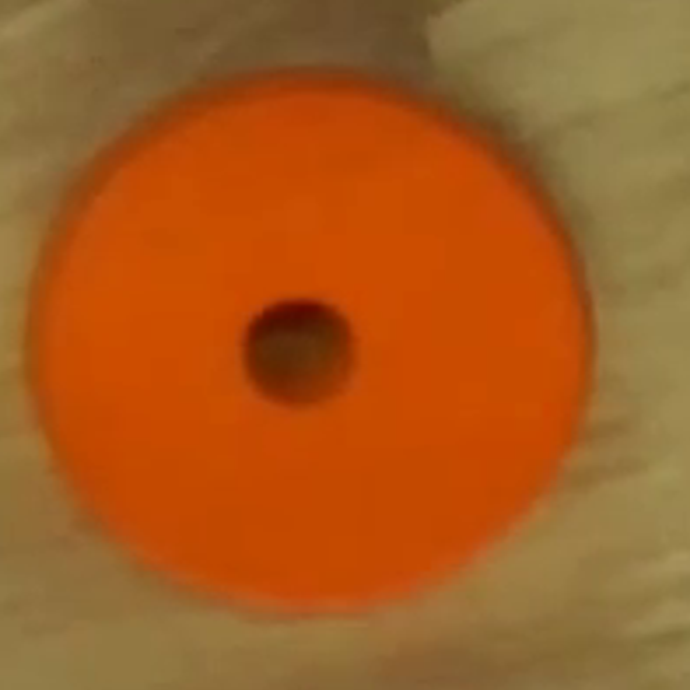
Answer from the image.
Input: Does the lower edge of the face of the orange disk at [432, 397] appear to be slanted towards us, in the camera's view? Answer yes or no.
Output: No.
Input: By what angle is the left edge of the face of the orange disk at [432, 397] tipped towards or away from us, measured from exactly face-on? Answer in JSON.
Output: {"direction": "towards", "degrees": 6}
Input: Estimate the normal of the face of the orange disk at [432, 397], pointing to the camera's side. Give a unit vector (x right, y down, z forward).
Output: [0.07, 0.24, -0.97]
